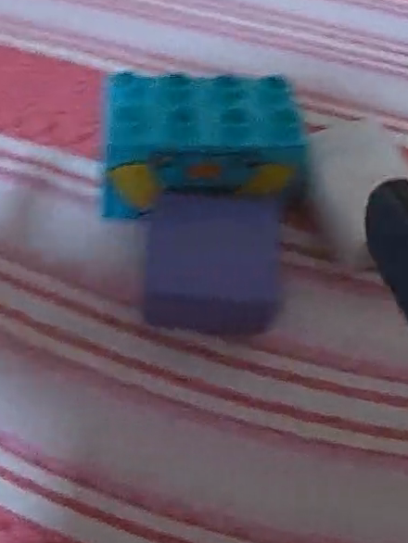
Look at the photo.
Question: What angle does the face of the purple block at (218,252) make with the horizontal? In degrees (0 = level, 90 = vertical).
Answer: 2°

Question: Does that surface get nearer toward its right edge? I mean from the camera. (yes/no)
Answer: No

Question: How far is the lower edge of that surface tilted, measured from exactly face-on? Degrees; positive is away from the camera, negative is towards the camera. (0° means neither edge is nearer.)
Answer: -31

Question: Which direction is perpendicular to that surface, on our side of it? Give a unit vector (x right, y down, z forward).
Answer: x=0.11, y=-0.48, z=-0.87

